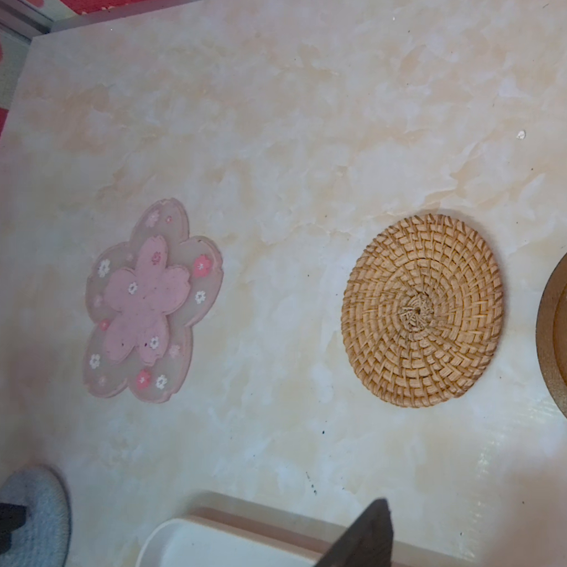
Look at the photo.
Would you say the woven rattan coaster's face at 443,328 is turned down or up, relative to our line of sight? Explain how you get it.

Normal (right, down, forward): [-0.73, -0.22, -0.64]
Result: up

